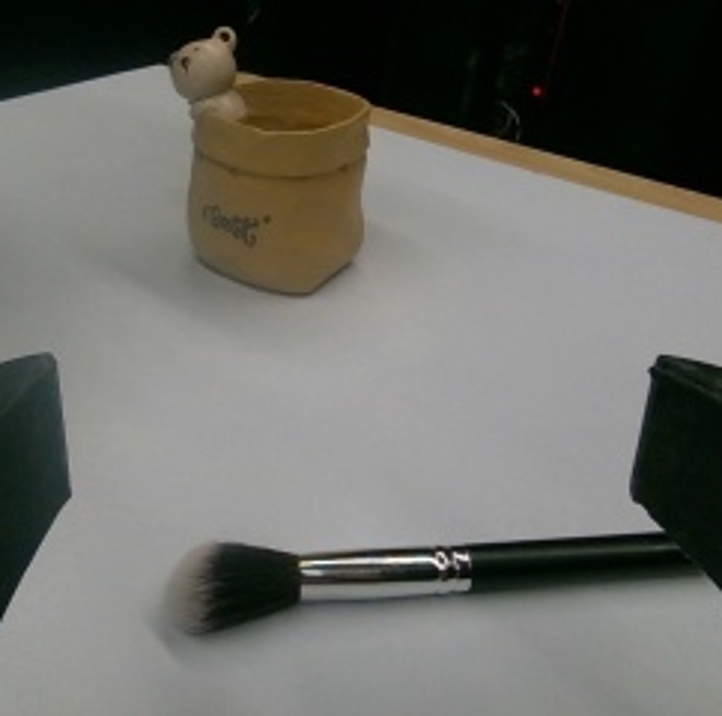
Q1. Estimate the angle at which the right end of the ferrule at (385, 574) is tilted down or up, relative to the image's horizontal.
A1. up by 4 degrees

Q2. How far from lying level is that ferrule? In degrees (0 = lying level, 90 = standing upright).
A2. 1 degree

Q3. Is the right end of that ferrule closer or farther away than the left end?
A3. farther away

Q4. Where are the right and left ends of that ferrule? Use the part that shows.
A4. (471, 569) and (300, 579)

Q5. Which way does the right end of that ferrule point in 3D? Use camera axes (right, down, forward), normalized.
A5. x=0.98, y=-0.04, z=0.18

